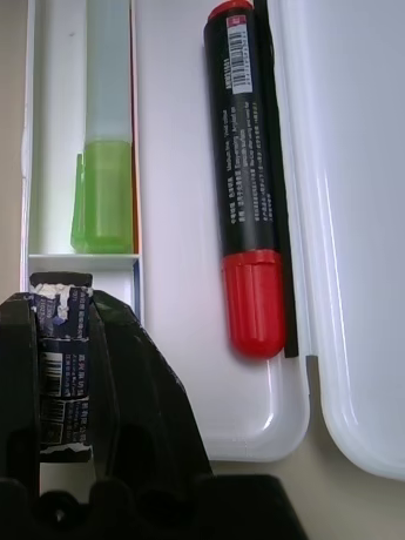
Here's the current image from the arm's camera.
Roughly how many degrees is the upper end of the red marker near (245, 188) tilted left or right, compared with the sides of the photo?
left by 5°
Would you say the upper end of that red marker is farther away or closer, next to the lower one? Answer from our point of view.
farther away
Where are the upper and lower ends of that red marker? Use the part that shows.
(228, 1) and (259, 358)
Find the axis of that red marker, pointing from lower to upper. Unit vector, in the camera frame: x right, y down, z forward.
x=-0.06, y=-0.98, z=0.18
